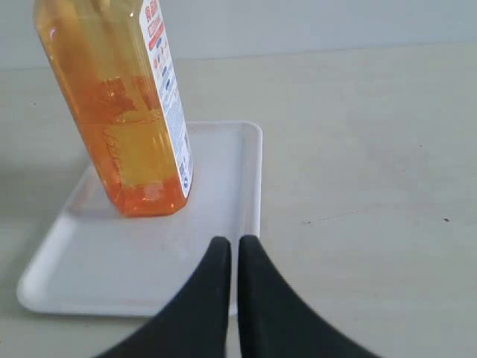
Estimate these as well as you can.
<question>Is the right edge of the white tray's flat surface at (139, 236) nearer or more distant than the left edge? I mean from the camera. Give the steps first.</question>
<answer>Normal (right, down, forward): (-0.08, -0.75, -0.66)
Result: Nearer.</answer>
